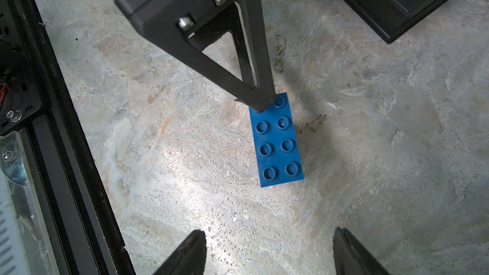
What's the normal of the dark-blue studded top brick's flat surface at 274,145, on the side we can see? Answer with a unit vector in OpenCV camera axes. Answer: (-0.10, -0.13, -0.99)
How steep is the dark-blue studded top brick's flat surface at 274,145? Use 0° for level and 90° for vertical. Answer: 6°
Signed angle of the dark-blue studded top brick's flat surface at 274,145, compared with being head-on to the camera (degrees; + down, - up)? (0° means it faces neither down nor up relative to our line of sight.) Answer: -5
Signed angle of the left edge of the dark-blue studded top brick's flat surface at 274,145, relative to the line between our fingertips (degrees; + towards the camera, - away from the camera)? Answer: 0
